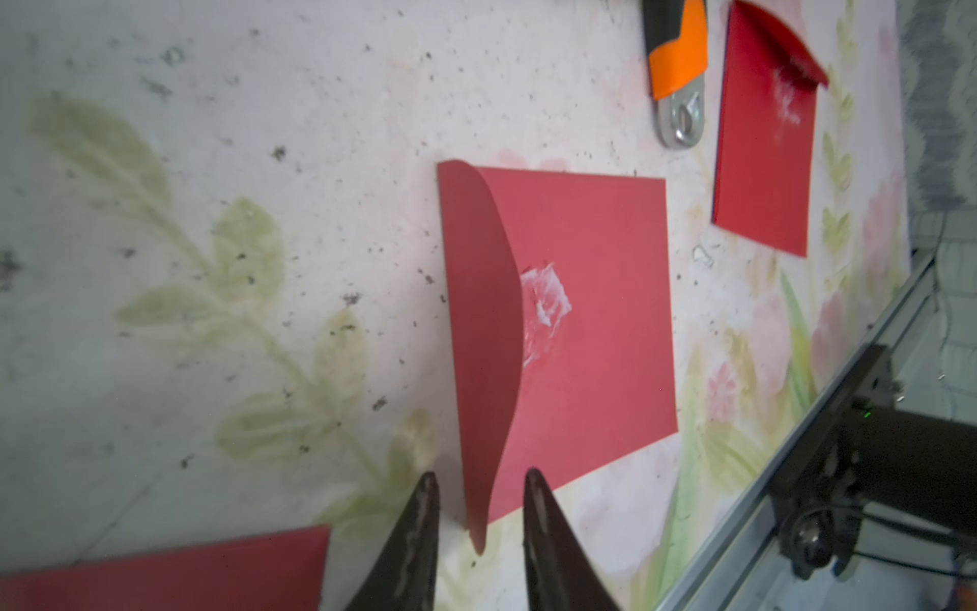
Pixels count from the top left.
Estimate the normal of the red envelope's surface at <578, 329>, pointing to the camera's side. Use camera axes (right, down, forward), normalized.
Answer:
[0.50, 0.05, -0.86]
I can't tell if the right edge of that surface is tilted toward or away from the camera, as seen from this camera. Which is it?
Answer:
Away from the camera.
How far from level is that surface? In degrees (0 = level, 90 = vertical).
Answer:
1°.
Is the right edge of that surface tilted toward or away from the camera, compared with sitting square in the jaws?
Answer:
Away from the camera.
